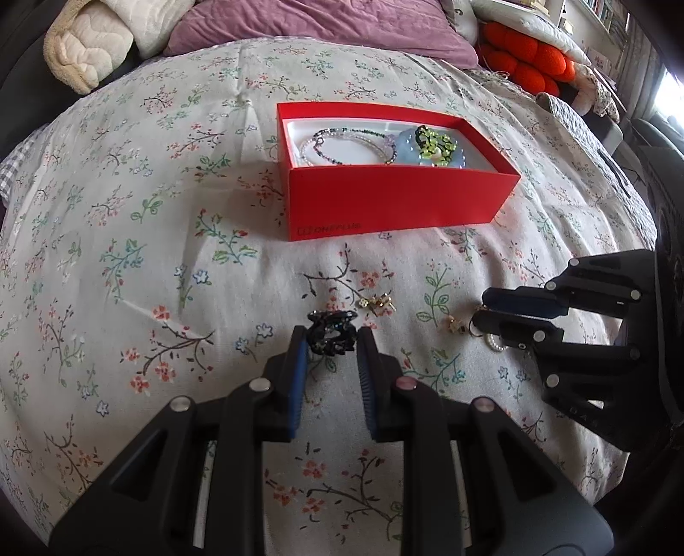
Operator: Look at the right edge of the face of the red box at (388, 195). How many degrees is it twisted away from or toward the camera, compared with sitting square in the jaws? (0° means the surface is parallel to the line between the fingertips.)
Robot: 13 degrees away from the camera
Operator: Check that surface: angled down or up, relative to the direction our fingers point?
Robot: Down
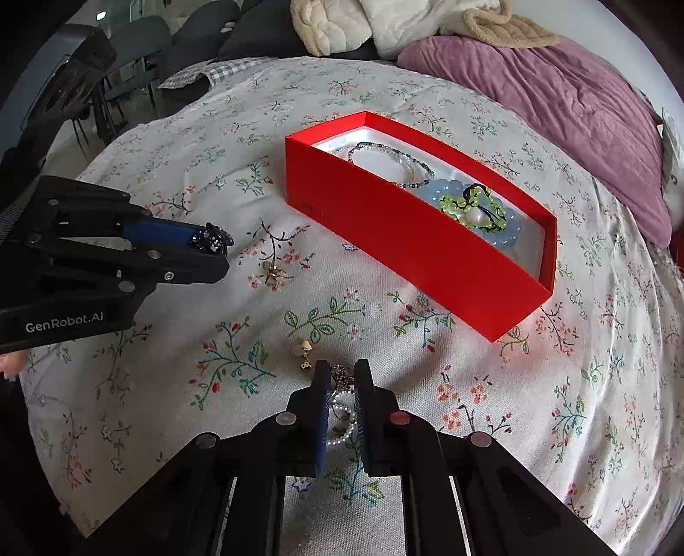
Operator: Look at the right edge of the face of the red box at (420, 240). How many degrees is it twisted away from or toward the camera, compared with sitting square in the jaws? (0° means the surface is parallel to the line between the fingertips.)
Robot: 38 degrees toward the camera
